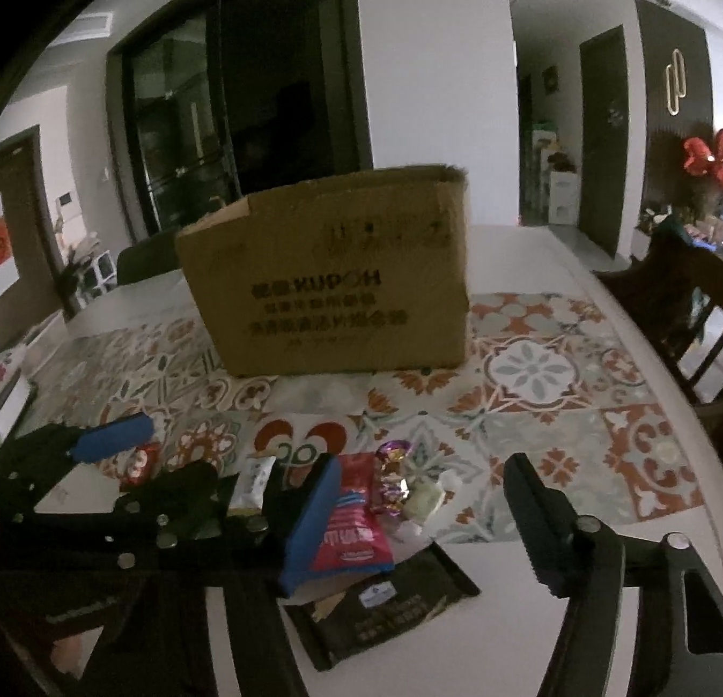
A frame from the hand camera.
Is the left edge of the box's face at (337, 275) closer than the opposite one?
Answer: No
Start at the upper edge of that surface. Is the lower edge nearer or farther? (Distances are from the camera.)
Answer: Farther
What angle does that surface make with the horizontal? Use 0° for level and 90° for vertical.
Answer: 89 degrees
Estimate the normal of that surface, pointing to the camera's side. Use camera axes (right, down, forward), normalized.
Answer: [-0.16, 0.61, -0.78]
